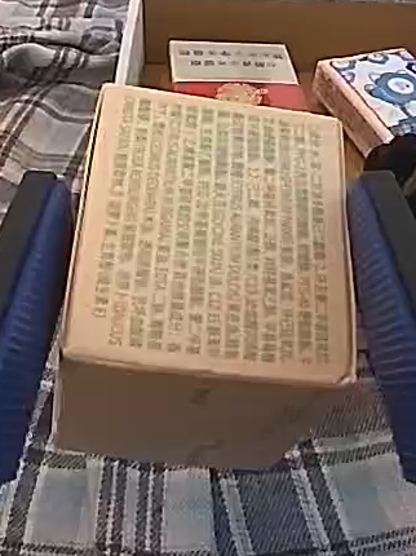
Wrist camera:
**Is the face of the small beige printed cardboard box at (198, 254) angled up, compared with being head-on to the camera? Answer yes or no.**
yes

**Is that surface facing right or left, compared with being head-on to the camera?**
right

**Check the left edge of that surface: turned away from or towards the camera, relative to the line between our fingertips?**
towards the camera

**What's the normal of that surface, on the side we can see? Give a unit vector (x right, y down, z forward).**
[0.17, -0.47, -0.87]

